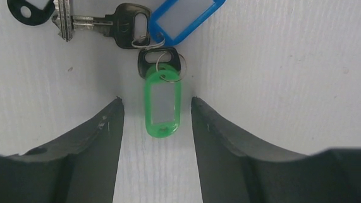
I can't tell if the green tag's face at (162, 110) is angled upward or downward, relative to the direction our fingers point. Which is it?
Up
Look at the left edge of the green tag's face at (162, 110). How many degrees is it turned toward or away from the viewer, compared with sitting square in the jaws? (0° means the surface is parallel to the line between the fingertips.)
Toward by 2°
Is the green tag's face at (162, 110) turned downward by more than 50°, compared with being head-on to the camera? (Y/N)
N
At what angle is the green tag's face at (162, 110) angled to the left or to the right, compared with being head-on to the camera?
Right by 3°
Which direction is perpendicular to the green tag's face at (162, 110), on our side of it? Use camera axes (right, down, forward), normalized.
(0.11, 0.49, -0.86)
